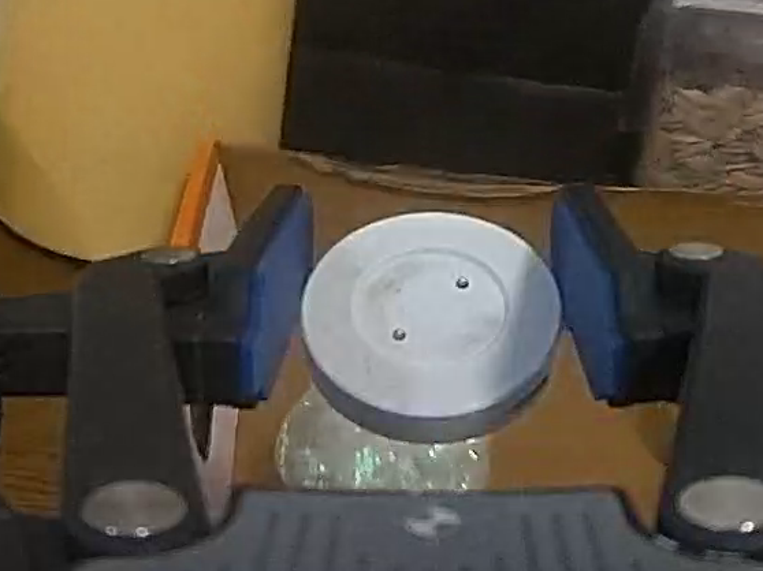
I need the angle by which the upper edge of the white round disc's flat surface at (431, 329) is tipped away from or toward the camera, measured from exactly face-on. Away by 25 deg
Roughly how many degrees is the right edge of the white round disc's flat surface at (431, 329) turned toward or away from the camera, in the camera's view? Toward by 4 deg
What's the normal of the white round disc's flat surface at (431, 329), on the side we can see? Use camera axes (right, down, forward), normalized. x=-0.10, y=-0.46, z=-0.88
